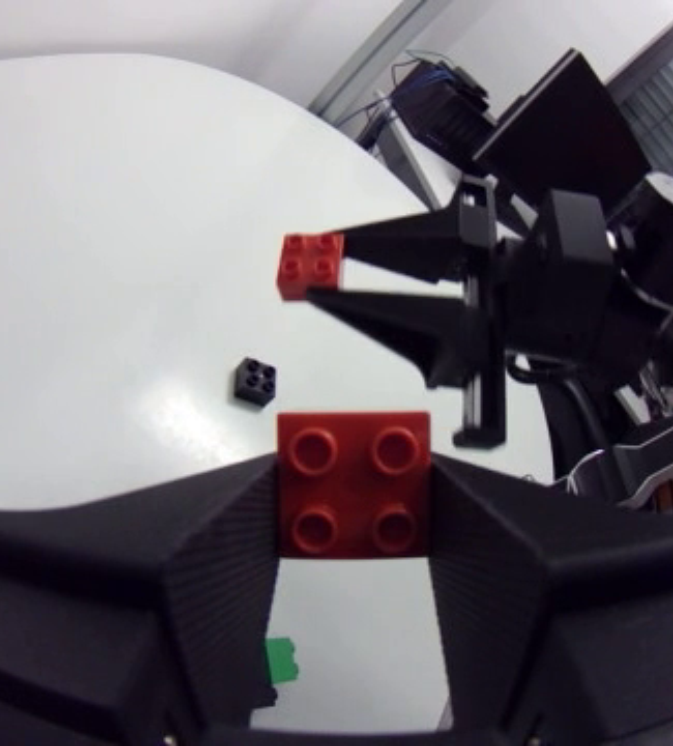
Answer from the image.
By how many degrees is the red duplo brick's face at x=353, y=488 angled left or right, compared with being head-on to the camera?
1 deg left
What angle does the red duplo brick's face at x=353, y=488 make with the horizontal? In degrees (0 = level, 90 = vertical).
50 deg
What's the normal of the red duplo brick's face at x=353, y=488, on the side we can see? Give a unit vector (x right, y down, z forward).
x=-0.05, y=-0.09, z=-1.00
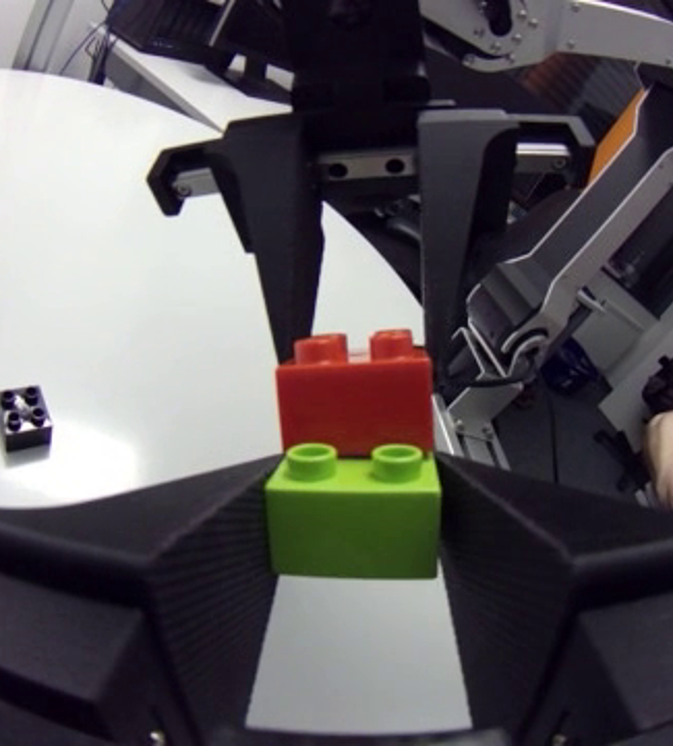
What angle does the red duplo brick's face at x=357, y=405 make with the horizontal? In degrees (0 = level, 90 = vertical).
71 deg
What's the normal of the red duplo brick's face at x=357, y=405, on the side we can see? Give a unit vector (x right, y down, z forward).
x=-0.09, y=0.25, z=-0.96
